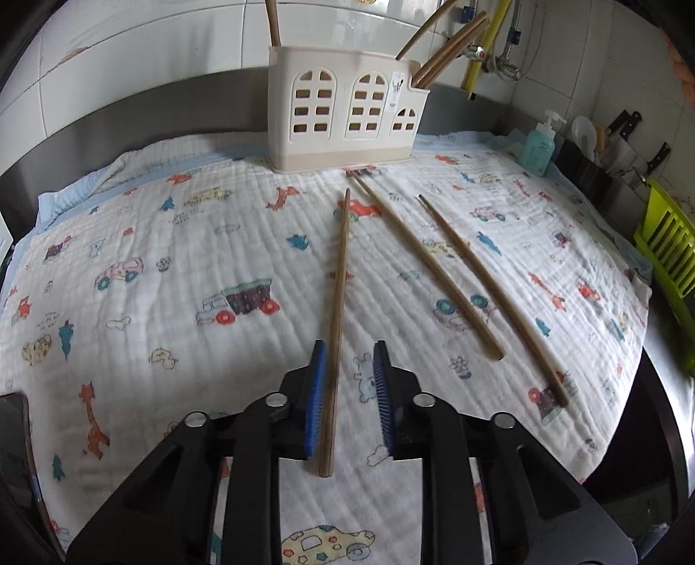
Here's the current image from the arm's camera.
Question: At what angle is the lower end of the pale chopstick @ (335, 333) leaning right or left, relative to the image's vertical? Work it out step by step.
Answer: Ends: lower (325, 477); upper (348, 188)
Result: 5 degrees left

